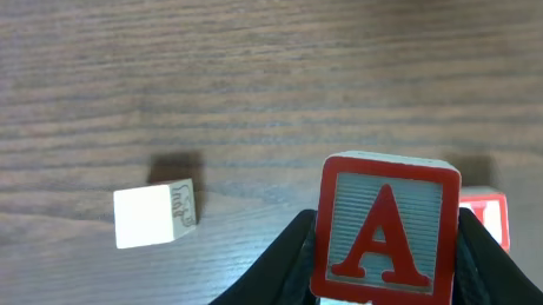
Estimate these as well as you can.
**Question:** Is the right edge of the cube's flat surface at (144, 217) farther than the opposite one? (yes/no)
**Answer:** no

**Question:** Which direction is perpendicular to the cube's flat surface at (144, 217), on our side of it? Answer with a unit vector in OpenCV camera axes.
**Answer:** x=-0.24, y=0.05, z=-0.97

